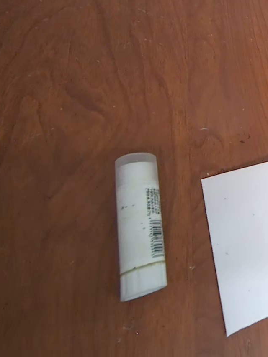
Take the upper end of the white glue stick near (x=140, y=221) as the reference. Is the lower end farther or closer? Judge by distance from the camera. closer
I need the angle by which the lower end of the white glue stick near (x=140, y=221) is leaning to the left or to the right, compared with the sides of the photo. right by 2 deg
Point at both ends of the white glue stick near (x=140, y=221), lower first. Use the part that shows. (x=143, y=295) and (x=137, y=152)
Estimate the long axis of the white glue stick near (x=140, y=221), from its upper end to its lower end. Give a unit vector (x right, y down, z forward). x=0.08, y=0.93, z=-0.35
